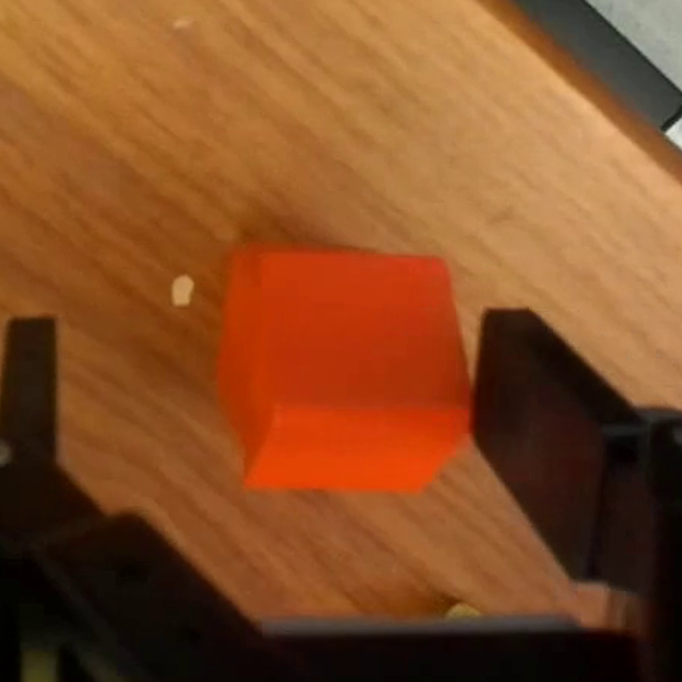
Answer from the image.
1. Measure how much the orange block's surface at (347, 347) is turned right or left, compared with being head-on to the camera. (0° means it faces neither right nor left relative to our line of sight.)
14° right.
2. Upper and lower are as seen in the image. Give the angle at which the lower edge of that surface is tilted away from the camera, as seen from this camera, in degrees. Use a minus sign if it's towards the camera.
-32
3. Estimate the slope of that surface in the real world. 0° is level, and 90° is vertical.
48°.
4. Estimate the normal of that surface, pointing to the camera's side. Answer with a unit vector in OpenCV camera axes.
x=0.21, y=-0.52, z=-0.83
